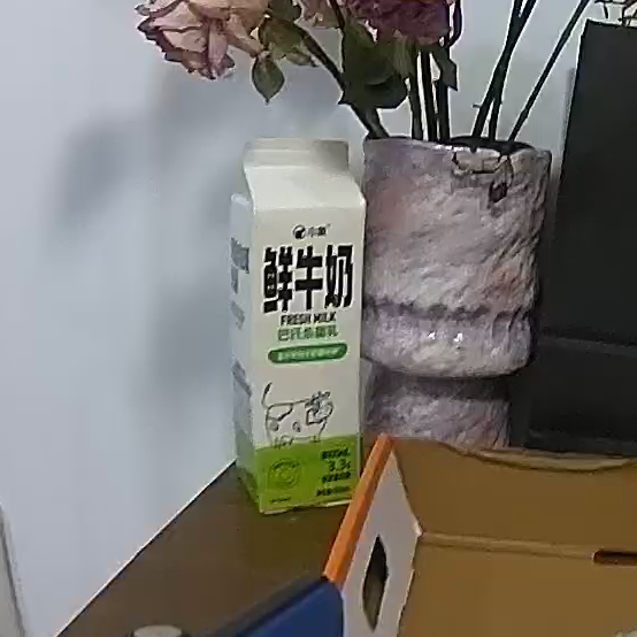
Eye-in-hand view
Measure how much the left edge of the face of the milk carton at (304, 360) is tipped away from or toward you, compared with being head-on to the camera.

Toward by 16°.

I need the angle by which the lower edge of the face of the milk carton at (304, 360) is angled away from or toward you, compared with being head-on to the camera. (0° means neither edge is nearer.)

Away by 17°.

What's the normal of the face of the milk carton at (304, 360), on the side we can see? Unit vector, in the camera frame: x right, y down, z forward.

(0.27, 0.24, -0.93)

